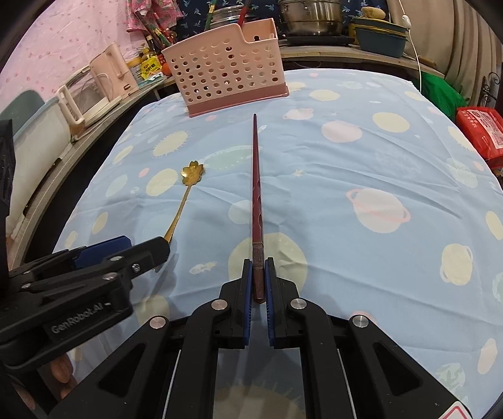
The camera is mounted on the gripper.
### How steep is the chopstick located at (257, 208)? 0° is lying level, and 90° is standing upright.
1 degree.

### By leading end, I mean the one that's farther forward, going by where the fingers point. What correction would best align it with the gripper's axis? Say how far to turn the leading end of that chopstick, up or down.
Turn it down by 37 degrees.

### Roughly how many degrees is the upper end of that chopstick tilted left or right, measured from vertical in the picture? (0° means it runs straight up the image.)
Left by 2 degrees.

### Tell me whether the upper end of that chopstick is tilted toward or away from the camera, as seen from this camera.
Away.

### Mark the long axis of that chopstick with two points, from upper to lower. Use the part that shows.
(254, 113) and (259, 303)

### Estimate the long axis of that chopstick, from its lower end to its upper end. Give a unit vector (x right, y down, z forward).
x=0.00, y=-0.77, z=0.64

